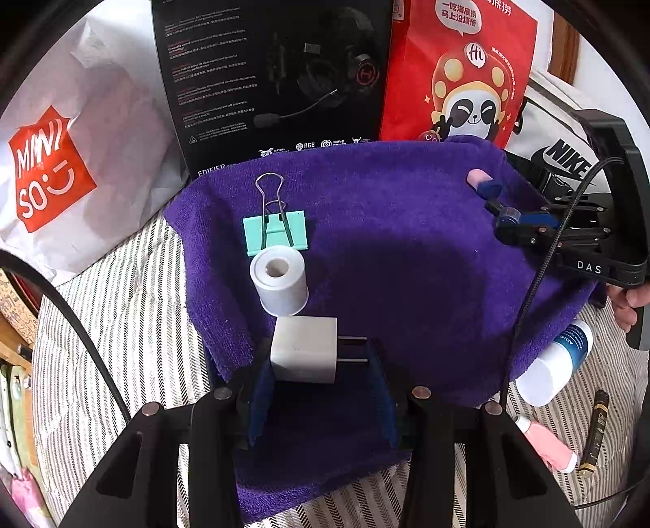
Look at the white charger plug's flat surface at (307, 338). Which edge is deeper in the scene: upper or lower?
Upper.
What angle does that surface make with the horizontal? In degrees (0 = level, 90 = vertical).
8°.
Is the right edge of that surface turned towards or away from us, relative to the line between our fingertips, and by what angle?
1° away.
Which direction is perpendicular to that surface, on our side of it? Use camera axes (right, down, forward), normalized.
(0.04, -0.69, -0.72)
